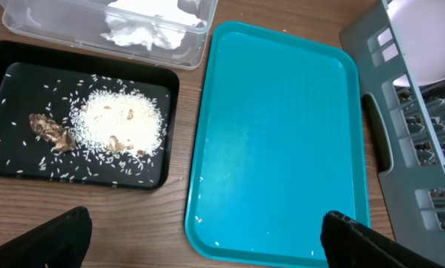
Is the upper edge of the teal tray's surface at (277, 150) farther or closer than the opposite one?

farther

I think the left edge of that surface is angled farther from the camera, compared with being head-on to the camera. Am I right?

no

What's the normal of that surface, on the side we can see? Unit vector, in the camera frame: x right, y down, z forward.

(0.26, -0.30, -0.92)

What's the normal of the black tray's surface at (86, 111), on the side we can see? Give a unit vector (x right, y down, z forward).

(0.26, -0.29, -0.92)

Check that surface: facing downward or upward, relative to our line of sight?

up

